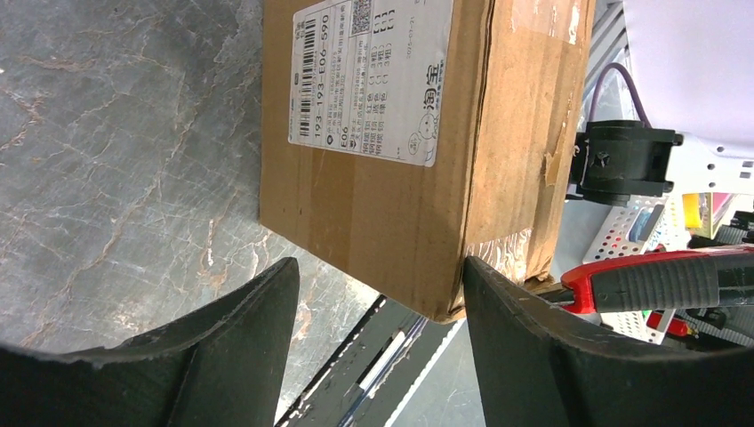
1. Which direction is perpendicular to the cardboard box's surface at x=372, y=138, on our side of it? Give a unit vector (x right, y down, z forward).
(-0.79, 0.07, -0.60)
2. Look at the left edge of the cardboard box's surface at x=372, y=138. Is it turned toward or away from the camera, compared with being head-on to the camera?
Away
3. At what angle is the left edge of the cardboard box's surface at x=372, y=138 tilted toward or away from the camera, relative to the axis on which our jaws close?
52° away
